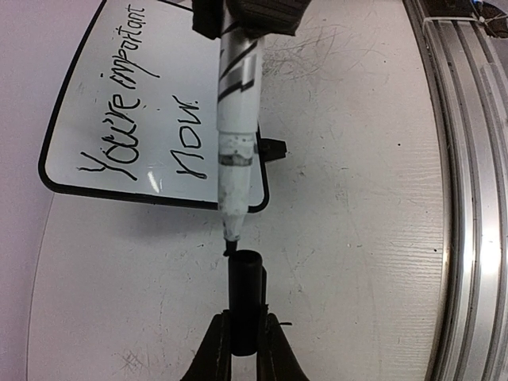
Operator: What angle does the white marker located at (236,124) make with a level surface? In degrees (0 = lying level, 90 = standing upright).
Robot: 39°.
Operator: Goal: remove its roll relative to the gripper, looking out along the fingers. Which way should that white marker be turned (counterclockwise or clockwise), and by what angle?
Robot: Turn it 4° counterclockwise.
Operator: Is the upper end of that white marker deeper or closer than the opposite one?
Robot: Closer.
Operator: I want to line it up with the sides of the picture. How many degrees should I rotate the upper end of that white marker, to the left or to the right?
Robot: Turn it 3° to the left.
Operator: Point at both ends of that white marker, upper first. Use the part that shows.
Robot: (243,4) and (231,243)
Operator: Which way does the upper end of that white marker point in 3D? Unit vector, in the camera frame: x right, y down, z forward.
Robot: (0.07, -0.90, -0.43)
